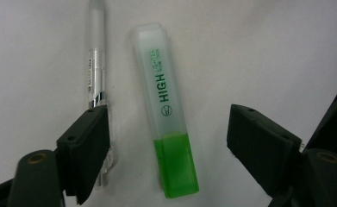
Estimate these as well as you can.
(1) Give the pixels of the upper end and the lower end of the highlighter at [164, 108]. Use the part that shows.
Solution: [148, 24] and [181, 196]
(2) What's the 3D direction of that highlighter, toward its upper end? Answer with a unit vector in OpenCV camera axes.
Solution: x=-0.19, y=-0.98, z=0.07
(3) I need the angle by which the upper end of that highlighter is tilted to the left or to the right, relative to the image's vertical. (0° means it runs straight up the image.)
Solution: 11° to the left
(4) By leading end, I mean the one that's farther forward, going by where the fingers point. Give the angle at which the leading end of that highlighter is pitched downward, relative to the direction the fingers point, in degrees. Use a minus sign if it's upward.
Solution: -67
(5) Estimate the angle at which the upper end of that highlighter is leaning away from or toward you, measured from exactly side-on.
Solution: 3° away from me
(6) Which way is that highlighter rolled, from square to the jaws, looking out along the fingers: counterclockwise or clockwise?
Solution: counterclockwise
